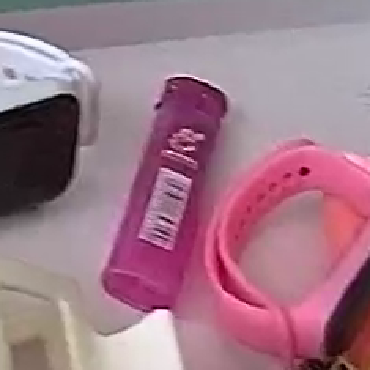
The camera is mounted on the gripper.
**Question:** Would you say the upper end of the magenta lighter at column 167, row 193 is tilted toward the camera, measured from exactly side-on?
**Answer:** No

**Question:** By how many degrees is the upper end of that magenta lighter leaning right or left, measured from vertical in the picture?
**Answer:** 14° right

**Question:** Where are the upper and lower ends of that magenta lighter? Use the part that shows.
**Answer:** column 194, row 77 and column 135, row 308

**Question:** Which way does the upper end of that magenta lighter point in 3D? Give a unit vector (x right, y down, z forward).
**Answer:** x=0.17, y=-0.66, z=0.73

